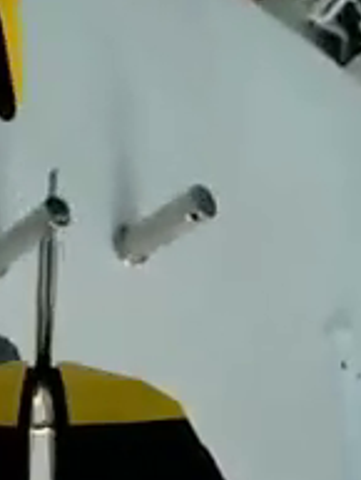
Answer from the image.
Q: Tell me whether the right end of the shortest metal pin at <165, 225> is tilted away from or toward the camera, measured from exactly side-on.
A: Toward.
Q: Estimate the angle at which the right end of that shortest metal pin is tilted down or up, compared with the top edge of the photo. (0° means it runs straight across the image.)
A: Up by 32 deg.
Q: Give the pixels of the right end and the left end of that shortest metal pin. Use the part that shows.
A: <212, 195> and <117, 254>
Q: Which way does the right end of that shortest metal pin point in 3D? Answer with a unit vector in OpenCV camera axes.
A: (0.69, -0.39, -0.61)
